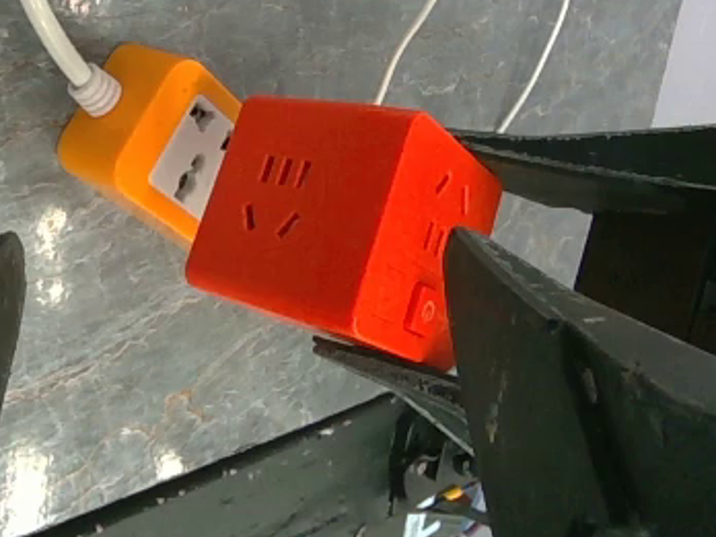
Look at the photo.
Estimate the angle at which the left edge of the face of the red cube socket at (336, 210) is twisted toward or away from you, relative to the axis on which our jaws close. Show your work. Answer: Normal (right, down, forward): (-0.47, -0.23, -0.85)
Line between the fingertips: (0.99, -0.01, 0.14)
Result: 35° away from me.
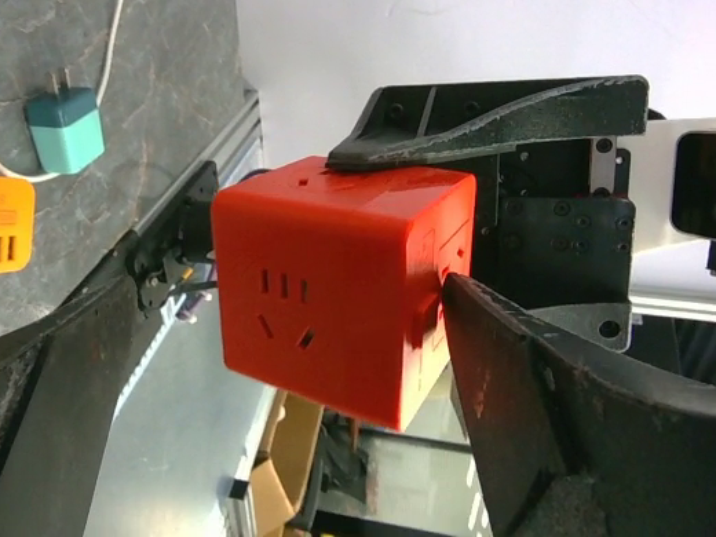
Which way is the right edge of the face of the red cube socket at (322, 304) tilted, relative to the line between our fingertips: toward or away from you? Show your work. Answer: Normal (right, down, forward): (-0.43, 0.34, -0.84)
Line between the fingertips: (0.99, -0.01, 0.11)
Result: Toward me.
